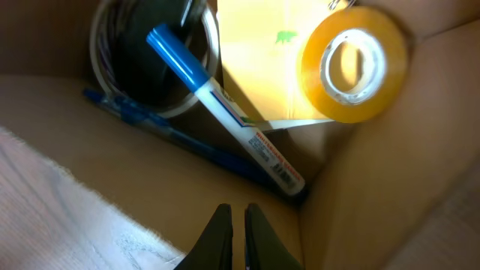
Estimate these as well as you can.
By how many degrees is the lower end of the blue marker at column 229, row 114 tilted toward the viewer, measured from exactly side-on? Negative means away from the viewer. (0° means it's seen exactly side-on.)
-11
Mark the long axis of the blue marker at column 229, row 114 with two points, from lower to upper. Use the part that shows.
column 300, row 193 and column 153, row 29
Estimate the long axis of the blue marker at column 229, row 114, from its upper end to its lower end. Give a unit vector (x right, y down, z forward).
x=0.65, y=0.72, z=0.25
